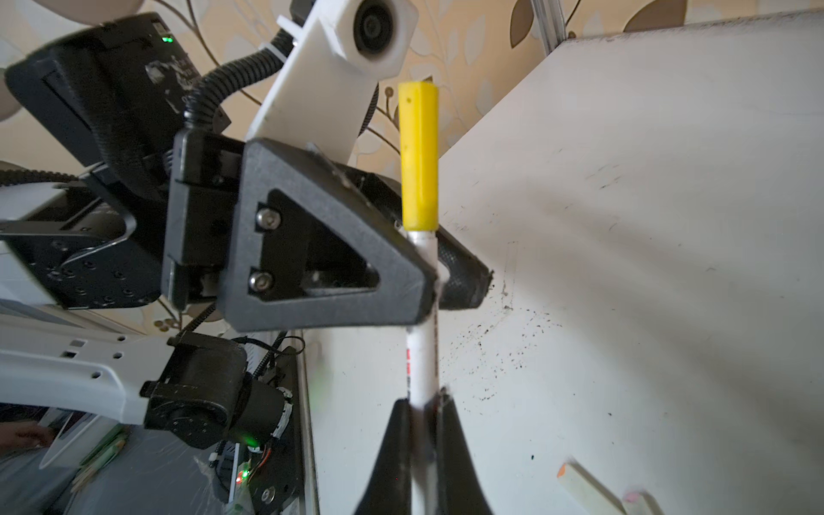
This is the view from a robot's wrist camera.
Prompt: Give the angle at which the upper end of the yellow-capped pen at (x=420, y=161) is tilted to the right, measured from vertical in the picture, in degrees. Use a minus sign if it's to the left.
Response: -2

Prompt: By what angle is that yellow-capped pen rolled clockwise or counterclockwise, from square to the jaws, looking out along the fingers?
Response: 2 degrees counterclockwise.

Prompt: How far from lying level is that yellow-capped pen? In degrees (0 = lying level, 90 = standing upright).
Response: 45 degrees.

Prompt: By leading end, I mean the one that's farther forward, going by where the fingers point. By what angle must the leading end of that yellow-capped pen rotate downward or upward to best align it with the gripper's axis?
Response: Turn it 71 degrees downward.

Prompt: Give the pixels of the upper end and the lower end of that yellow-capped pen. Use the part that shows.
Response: (x=417, y=82) and (x=422, y=231)

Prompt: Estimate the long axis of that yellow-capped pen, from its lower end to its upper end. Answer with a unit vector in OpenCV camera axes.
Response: [-0.05, -0.99, -0.16]

